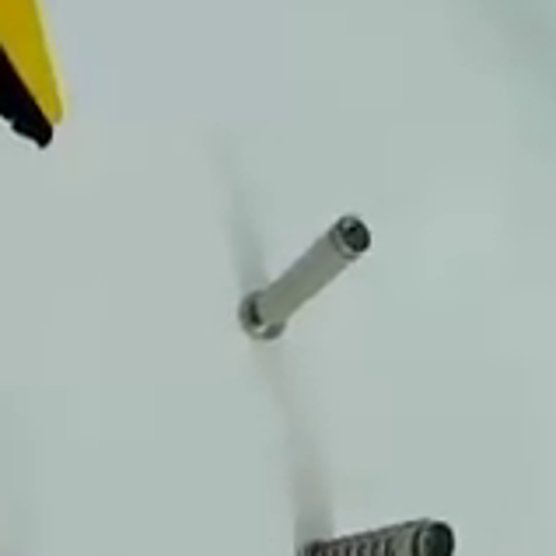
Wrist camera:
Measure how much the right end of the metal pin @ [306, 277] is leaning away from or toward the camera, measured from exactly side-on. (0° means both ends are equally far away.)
51° toward.
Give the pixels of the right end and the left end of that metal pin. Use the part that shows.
[364, 224] and [246, 330]
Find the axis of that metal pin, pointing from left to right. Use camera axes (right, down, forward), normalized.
x=0.46, y=-0.41, z=-0.79
